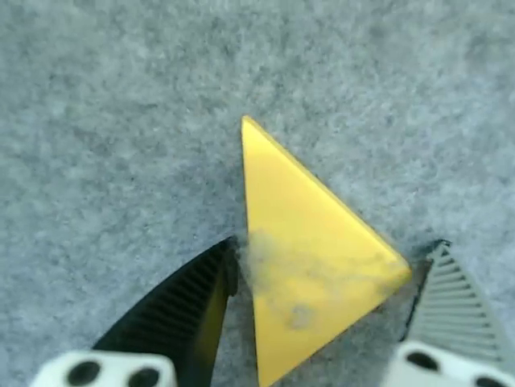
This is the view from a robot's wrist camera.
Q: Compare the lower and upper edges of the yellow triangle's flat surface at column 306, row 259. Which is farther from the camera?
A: Lower
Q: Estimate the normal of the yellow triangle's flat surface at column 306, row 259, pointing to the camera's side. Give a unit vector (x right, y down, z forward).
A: x=-0.04, y=0.30, z=-0.95
